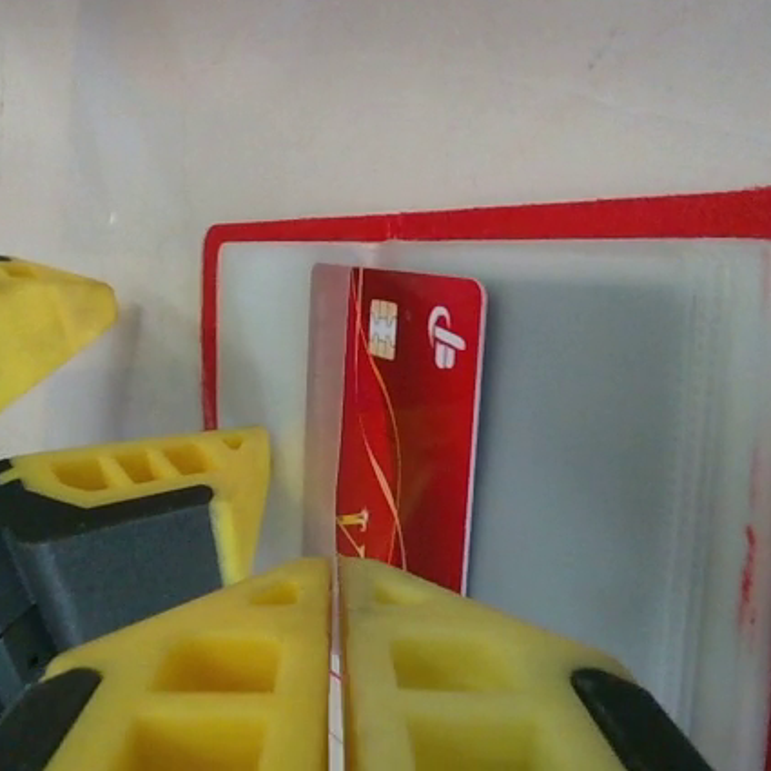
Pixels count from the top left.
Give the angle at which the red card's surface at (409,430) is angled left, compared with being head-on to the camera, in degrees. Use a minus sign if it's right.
46

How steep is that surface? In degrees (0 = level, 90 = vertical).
2°

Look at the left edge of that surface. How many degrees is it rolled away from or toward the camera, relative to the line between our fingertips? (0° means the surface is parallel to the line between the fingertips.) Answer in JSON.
{"direction": "away", "degrees": 52}

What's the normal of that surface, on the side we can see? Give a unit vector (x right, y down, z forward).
x=-0.74, y=0.04, z=-0.67

